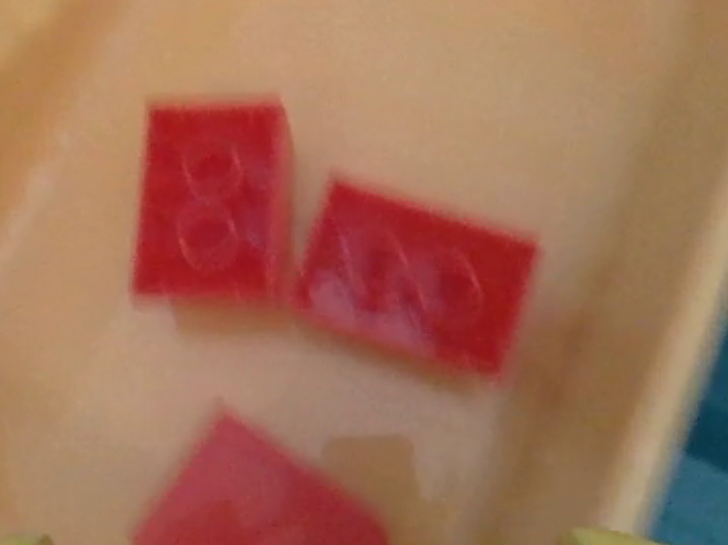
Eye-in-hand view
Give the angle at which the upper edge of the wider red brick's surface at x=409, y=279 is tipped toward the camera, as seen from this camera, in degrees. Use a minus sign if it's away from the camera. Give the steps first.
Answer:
Normal (right, down, forward): (-0.05, -0.19, -0.98)
Result: -11
